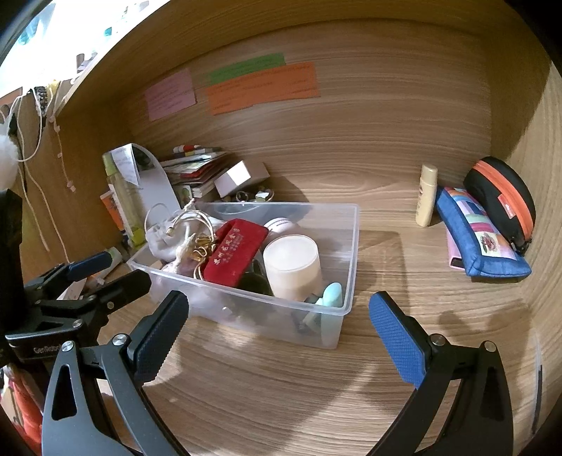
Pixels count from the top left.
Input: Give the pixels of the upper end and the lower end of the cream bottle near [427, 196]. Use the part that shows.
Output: [429, 164] and [422, 227]
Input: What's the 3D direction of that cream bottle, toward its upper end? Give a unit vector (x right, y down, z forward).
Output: x=-0.19, y=-0.84, z=-0.50
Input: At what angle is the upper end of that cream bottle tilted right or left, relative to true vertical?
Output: left by 2°
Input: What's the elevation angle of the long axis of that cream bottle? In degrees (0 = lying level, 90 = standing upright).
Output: 88°
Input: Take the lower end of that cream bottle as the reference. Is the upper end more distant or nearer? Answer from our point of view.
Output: nearer
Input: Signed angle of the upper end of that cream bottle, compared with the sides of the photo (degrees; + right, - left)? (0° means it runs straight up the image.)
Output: 6
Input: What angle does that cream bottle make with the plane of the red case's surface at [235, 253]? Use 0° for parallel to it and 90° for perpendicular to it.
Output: 62°
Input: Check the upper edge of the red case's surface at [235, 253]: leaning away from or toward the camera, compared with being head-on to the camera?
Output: away from the camera
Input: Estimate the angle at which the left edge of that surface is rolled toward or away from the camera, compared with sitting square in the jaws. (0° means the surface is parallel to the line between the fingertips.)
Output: away from the camera by 5°
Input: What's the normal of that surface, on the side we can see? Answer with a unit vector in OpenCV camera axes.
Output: x=-0.07, y=-0.52, z=-0.85
